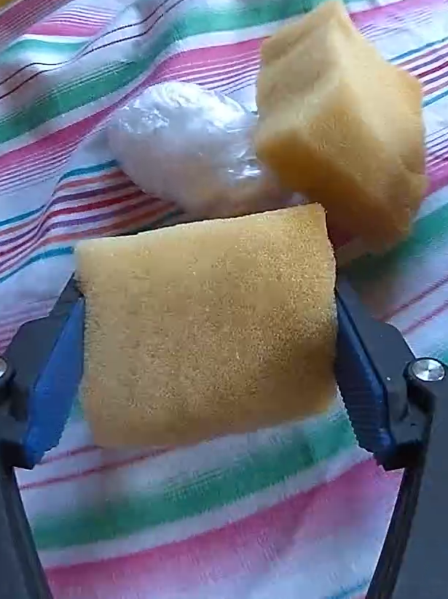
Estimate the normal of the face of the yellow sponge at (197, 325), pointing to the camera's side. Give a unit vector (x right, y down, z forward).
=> x=0.01, y=-0.06, z=-1.00
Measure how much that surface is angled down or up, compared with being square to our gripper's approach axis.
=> 36° up
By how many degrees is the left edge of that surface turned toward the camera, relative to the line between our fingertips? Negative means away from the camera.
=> -2
